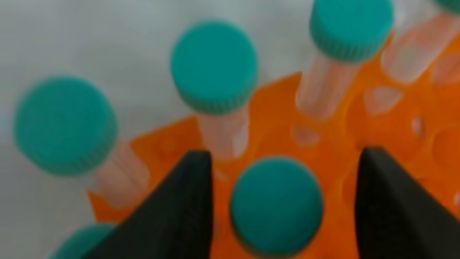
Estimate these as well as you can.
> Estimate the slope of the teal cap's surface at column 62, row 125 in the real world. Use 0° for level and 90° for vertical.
1°
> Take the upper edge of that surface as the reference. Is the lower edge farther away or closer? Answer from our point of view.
Closer
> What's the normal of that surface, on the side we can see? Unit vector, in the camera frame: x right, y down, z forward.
[-0.01, -0.31, -0.95]
